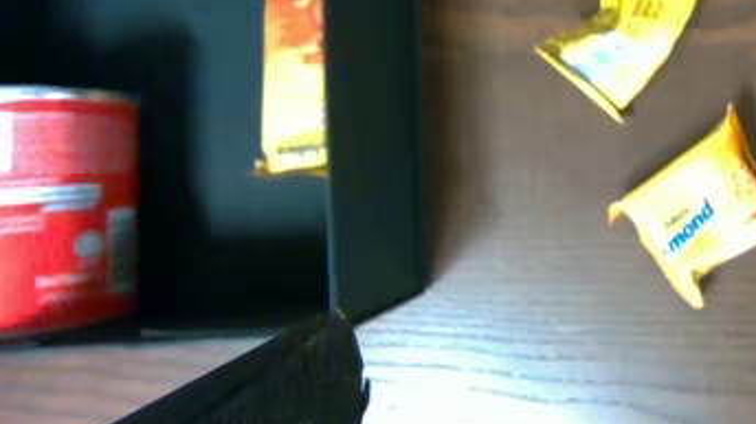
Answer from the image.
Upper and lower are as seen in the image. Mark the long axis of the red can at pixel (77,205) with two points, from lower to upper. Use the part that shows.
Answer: (74,328) and (79,87)
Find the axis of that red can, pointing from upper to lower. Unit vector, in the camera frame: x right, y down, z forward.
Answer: [0.04, 1.00, 0.05]
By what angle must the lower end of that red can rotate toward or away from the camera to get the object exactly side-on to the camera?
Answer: Turn it 1° toward the camera.
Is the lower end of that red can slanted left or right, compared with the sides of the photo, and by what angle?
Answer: 1° left.
